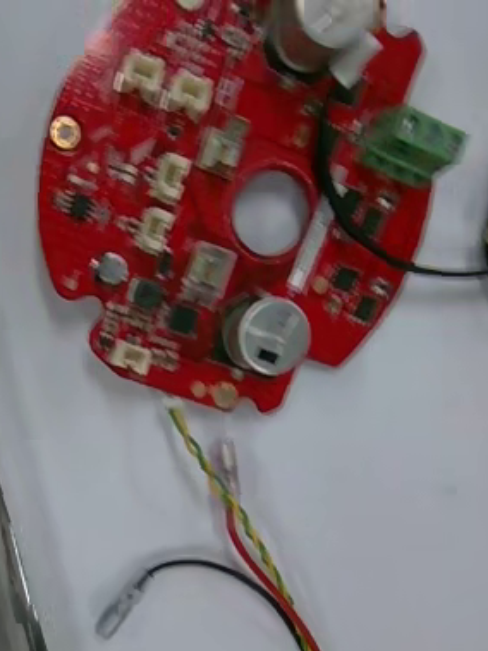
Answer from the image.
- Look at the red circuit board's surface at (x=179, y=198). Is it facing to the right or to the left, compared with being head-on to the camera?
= to the right
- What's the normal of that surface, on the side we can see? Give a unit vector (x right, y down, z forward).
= (0.30, 0.01, -0.95)
